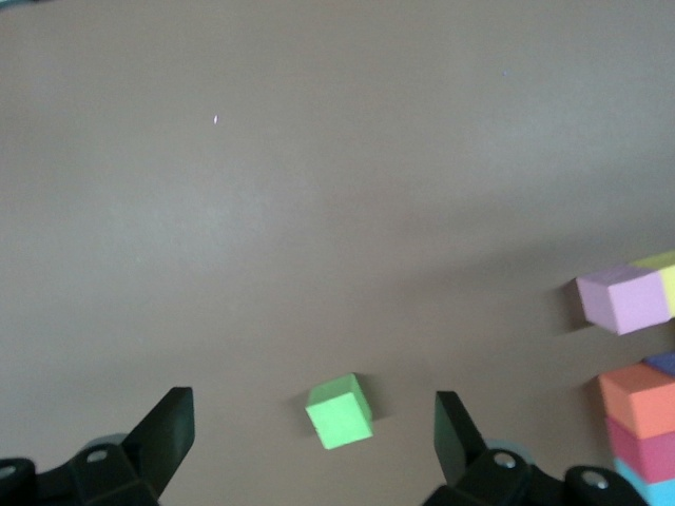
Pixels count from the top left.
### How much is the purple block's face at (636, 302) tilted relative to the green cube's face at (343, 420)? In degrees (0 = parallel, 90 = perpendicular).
3 degrees

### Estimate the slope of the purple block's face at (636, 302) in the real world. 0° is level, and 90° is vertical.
1 degree

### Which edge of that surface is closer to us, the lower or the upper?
upper

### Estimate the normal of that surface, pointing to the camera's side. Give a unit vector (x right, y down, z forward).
[-0.01, 0.09, -1.00]

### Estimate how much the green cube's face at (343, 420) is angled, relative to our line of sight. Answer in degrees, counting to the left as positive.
3

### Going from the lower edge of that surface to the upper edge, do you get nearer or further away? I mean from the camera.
nearer

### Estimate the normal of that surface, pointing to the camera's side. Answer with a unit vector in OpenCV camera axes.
[-0.05, 0.10, -0.99]

